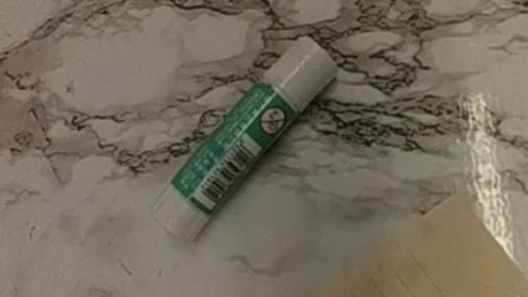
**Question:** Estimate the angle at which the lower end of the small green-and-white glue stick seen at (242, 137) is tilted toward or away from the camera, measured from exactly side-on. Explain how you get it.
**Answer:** Ends: lower (167, 230); upper (324, 50)
Axis, upper to lower (right, down, forward): [-0.67, 0.75, -0.02]
Result: 0 degrees

